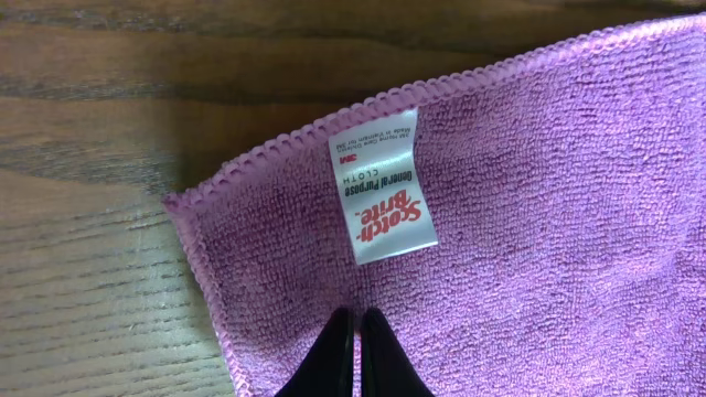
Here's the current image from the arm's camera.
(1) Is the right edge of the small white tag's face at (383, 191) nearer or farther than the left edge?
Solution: farther
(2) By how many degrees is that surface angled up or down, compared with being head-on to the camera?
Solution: 12 degrees down
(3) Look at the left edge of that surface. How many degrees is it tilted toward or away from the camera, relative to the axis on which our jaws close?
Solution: 11 degrees toward the camera
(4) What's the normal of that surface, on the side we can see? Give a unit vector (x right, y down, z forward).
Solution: x=0.18, y=0.22, z=-0.96
